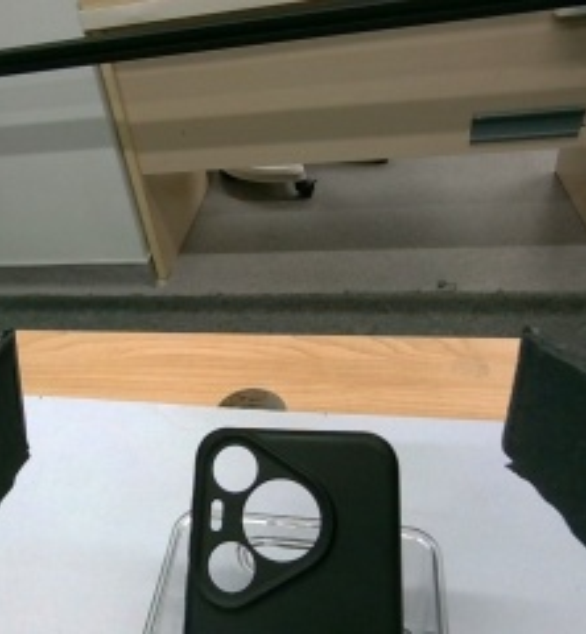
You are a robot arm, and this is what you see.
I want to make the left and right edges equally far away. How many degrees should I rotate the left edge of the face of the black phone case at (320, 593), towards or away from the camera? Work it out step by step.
Normal (right, down, forward): [-0.09, -0.31, -0.95]
Result: Turn it 3° towards the camera.
